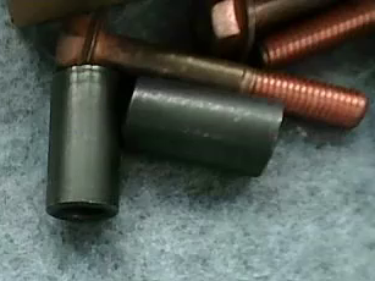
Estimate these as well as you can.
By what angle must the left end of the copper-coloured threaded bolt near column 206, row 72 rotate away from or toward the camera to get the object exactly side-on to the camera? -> Turn it away from the camera by 5 degrees
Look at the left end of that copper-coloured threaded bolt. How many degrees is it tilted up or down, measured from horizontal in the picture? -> Up by 14 degrees
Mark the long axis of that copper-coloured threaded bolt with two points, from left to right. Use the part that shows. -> column 60, row 36 and column 365, row 111
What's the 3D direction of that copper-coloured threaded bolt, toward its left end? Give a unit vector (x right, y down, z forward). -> x=-0.96, y=-0.28, z=-0.09
